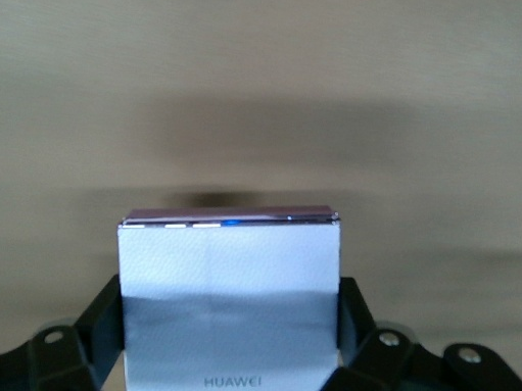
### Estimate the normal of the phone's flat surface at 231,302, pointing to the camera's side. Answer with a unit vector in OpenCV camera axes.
[0.02, 0.22, -0.98]

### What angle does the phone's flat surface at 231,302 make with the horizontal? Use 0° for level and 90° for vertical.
7°

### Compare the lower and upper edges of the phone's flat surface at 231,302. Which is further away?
the lower edge

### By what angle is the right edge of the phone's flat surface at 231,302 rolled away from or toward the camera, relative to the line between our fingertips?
1° away from the camera

